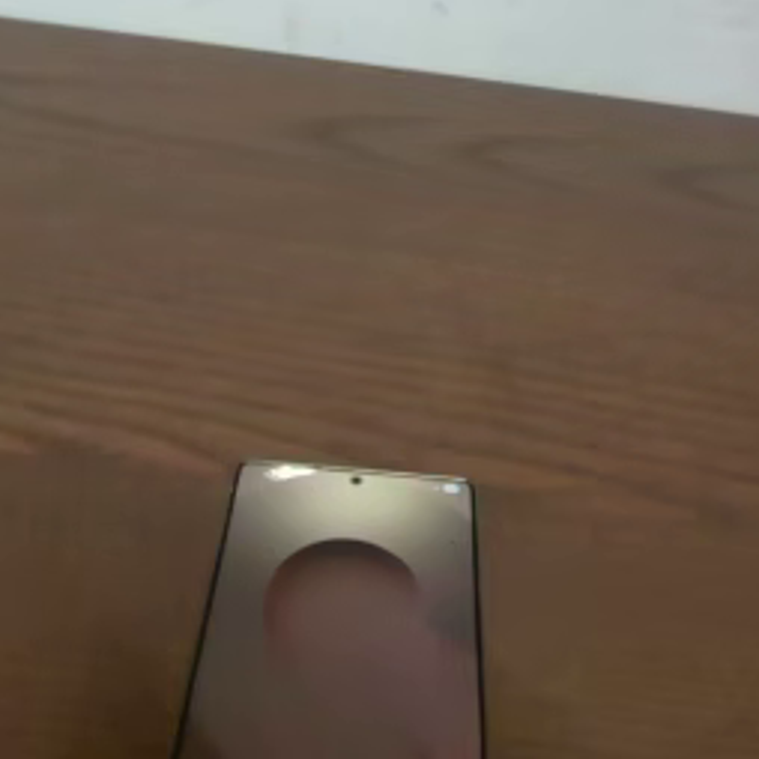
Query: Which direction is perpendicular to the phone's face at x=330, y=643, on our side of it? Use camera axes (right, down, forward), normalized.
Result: (0.11, -0.74, -0.67)
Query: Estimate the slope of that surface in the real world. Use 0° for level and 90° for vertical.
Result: 1 degree.
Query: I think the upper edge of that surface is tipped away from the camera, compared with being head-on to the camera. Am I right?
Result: Yes.
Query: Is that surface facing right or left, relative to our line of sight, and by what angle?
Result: Right by 5 degrees.
